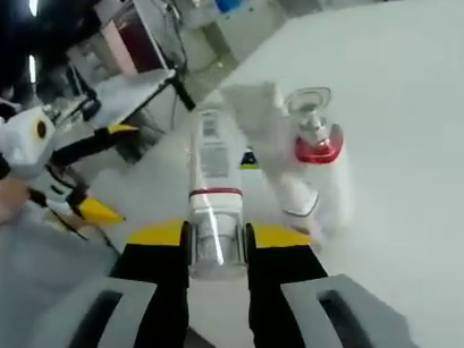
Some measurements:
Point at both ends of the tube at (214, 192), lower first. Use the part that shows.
(224, 278) and (206, 105)

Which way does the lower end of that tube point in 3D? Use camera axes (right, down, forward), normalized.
(0.13, 0.77, -0.62)

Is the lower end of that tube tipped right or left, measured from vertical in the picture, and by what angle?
Right by 6°.

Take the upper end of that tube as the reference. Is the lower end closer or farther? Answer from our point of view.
Closer.

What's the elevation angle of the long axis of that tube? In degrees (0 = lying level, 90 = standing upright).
10°.

